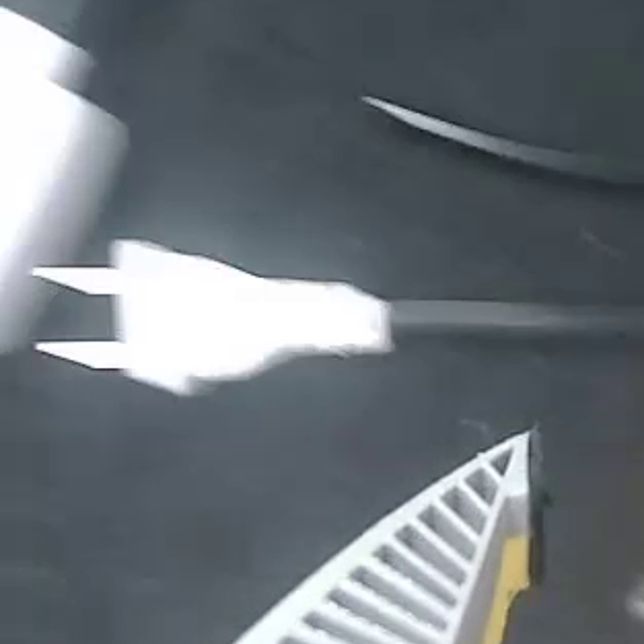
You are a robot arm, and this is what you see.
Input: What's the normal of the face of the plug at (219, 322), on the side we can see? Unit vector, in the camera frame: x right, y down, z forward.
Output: [-0.32, -0.08, -0.94]
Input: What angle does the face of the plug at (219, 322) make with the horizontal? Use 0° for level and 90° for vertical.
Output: 2°
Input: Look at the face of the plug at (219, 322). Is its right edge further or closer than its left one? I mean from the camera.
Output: closer
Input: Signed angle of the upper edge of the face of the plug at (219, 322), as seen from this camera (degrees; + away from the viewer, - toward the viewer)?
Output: 5
